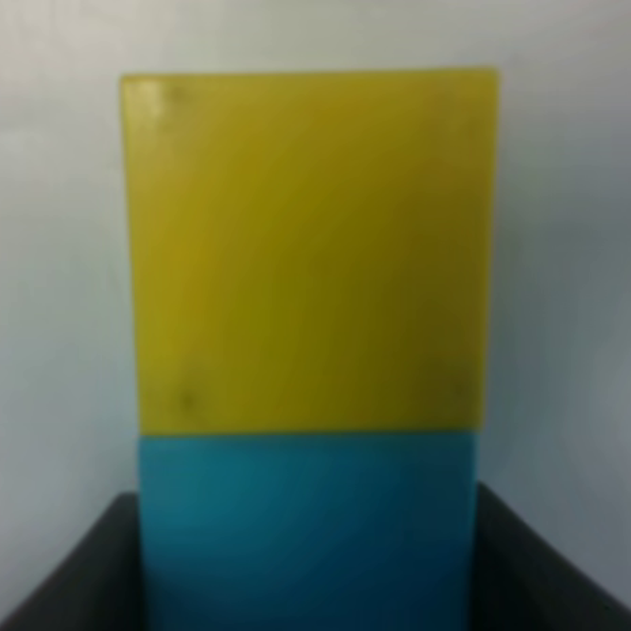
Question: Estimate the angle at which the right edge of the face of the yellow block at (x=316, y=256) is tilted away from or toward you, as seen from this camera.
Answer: 4° away

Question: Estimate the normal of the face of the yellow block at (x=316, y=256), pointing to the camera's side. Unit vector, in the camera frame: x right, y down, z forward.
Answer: x=0.07, y=0.20, z=-0.98

